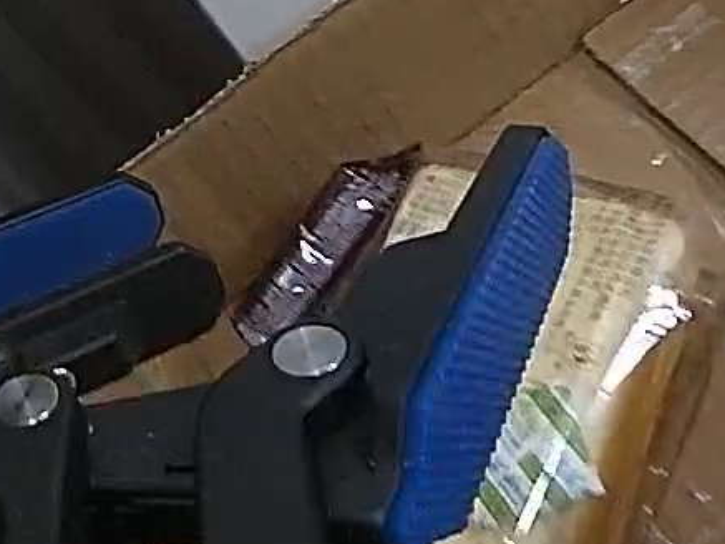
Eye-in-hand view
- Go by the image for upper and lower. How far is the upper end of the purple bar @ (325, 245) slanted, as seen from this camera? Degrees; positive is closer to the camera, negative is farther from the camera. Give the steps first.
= Ends: upper (404, 148); lower (247, 342)
Axis, lower to upper (right, down, forward): (0.62, -0.77, 0.11)
Result: -6
